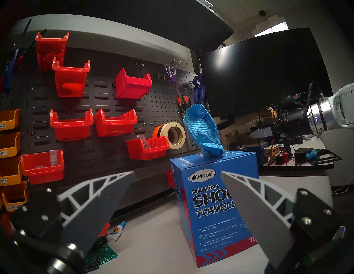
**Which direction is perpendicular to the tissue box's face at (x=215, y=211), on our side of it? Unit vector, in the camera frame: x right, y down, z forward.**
[0.16, -0.06, -0.99]

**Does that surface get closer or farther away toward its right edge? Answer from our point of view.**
farther away

